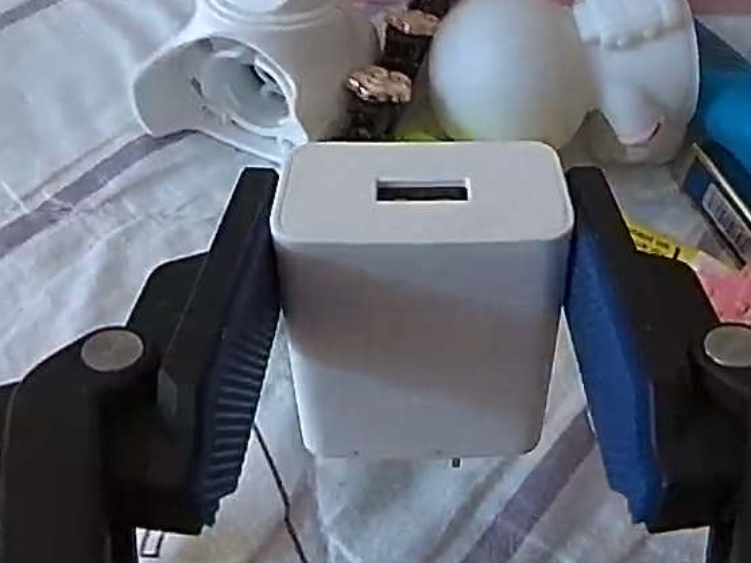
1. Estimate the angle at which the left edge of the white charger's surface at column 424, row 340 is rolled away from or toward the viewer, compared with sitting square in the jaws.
0 deg.
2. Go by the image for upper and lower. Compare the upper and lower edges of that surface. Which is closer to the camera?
Upper.
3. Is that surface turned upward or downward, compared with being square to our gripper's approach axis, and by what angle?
Down by 3 deg.
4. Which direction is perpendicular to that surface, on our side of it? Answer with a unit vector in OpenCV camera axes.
(-0.02, 0.64, -0.77)
